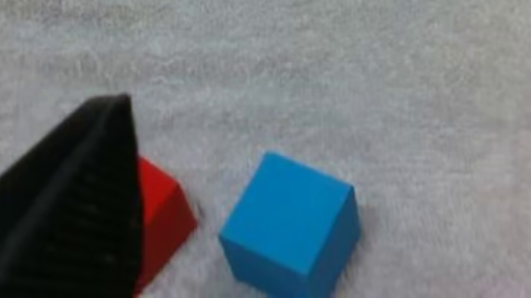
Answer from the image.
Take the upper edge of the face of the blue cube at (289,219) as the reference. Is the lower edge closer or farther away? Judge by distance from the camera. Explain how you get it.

Normal (right, down, forward): x=-0.14, y=-0.49, z=-0.86
Result: closer

